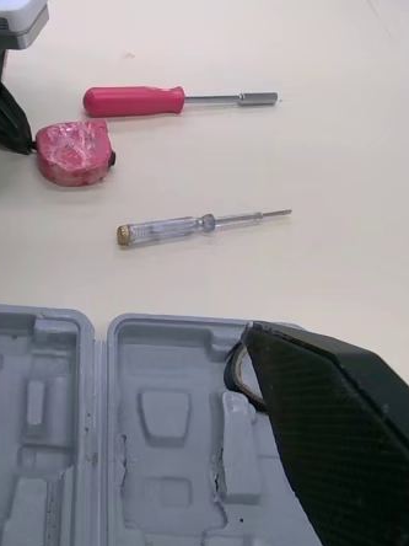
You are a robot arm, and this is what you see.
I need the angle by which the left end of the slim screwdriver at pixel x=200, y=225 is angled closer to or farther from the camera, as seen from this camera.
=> closer to the camera by 28°
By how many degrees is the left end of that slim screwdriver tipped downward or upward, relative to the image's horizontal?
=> downward by 8°
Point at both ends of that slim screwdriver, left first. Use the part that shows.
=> x=117, y=236 and x=291, y=212
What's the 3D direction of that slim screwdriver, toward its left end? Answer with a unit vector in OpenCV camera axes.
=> [-0.88, 0.14, -0.46]
